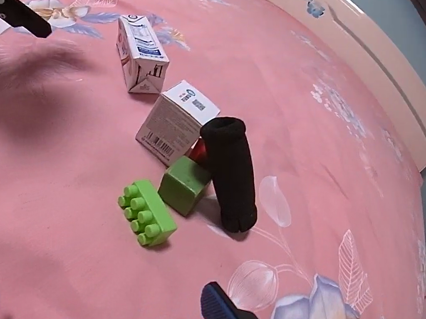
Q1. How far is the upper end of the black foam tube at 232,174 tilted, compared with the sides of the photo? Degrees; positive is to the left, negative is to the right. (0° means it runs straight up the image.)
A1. 9

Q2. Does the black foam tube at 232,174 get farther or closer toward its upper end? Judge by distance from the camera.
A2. closer

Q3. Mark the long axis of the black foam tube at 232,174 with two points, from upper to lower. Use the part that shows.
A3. 220,117 and 238,232

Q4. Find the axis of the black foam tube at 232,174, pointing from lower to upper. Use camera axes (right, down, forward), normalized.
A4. x=-0.18, y=-0.89, z=-0.42

